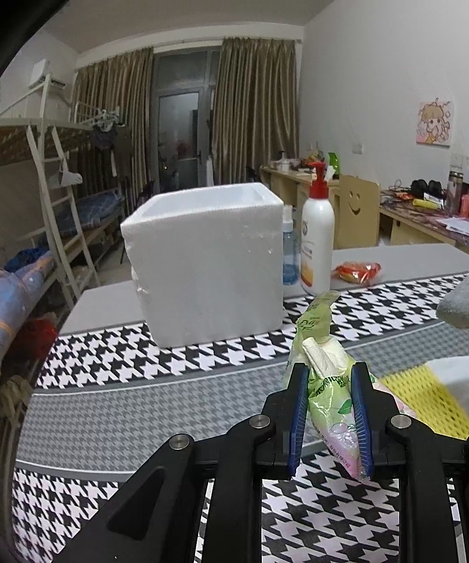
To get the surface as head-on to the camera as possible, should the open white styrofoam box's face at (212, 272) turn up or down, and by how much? Turn it 26° up
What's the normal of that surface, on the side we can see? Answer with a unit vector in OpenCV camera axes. x=0.08, y=0.46, z=-0.88
